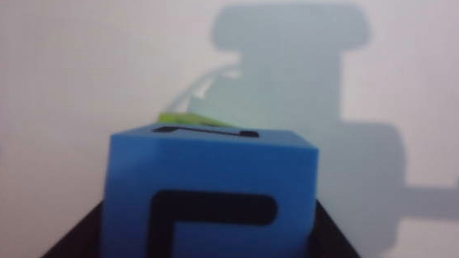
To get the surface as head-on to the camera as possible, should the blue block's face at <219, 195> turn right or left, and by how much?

turn it right by 2°

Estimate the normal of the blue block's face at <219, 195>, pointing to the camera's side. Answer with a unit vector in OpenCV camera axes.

(0.00, 0.05, -1.00)

